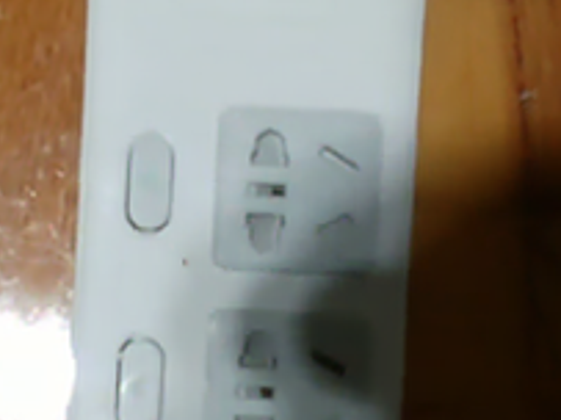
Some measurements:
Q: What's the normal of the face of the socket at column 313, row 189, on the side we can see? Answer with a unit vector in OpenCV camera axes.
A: [0.13, -0.07, -0.99]
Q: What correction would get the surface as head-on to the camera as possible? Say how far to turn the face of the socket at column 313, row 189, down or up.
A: Turn it 5° down.
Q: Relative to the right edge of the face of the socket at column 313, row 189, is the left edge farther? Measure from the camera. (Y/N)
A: N
